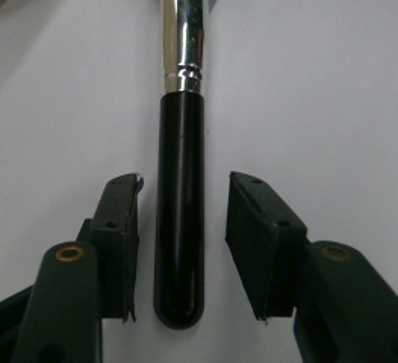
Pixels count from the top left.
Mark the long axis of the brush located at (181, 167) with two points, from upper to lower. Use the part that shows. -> (184, 0) and (177, 329)
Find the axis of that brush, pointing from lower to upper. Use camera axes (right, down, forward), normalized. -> [0.01, -0.97, 0.23]
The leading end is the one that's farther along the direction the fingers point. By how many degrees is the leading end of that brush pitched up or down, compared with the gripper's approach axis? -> up by 60°
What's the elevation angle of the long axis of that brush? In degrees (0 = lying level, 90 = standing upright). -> 2°
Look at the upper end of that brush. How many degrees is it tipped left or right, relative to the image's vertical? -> right by 1°
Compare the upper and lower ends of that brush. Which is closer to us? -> lower
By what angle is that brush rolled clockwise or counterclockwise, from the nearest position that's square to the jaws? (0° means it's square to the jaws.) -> clockwise by 3°
